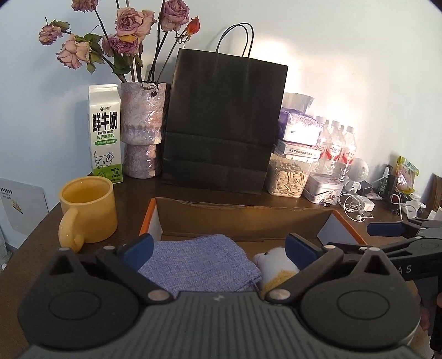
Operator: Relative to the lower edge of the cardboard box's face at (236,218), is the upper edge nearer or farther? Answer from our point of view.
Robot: Nearer.
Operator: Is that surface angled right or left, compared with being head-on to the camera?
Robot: Right.
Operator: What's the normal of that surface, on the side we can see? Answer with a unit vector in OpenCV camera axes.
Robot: [0.12, 0.42, -0.90]
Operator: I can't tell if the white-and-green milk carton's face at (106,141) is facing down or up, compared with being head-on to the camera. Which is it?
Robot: Down.
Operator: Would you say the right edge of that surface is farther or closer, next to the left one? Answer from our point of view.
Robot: Farther.
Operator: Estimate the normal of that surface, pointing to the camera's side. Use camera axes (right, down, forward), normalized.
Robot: [0.65, 0.39, -0.66]
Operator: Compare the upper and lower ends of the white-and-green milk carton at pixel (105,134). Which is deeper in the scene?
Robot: Lower.
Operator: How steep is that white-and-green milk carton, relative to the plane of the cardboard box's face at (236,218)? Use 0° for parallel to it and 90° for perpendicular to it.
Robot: 2°.
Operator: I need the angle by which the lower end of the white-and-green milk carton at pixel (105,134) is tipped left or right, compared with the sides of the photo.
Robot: Right by 1°.
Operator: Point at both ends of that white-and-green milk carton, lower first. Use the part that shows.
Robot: (108,184) and (107,84)
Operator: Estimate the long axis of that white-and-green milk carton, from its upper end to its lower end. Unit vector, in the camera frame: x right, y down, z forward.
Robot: [-0.13, 0.92, 0.38]
